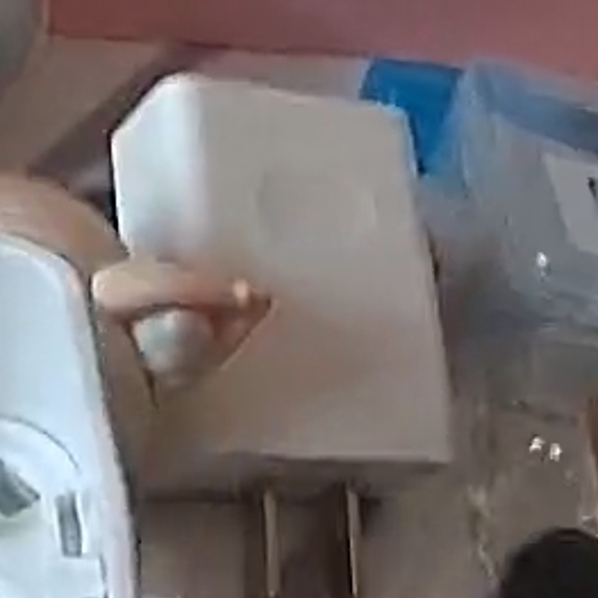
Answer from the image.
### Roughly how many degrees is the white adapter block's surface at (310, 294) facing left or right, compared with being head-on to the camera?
Right by 32°.

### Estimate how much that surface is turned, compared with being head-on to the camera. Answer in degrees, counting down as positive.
-24

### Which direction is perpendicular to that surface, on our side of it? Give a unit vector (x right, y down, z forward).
(0.48, -0.35, -0.80)

